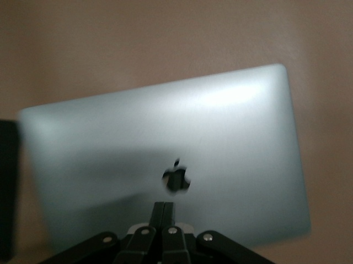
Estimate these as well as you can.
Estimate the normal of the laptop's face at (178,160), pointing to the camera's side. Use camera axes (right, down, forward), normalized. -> [0.07, 0.03, -1.00]
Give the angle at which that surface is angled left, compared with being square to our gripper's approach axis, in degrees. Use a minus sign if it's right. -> -5
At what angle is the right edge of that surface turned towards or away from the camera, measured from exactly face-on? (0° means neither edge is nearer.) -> Away from the camera by 5 degrees
